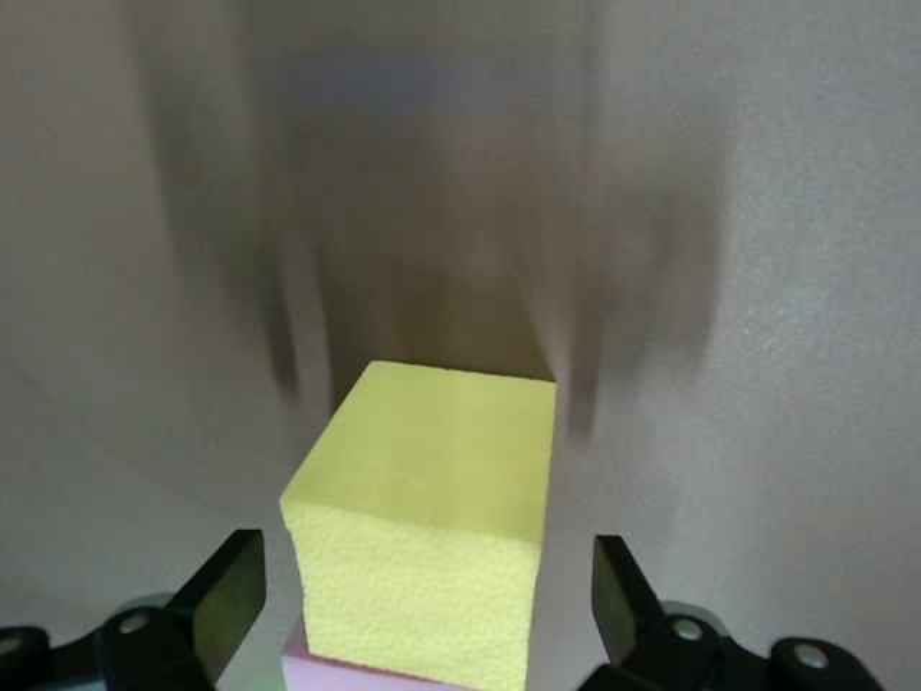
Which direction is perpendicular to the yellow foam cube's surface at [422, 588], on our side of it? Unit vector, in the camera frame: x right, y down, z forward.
[-0.25, 0.45, -0.86]
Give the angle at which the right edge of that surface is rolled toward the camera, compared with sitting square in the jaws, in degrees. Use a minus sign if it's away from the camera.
15
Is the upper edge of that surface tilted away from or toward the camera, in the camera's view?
toward the camera
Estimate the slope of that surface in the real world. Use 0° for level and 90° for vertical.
2 degrees
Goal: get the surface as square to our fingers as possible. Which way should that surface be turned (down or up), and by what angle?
turn it 23 degrees up
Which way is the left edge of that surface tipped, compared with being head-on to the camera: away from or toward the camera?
away from the camera
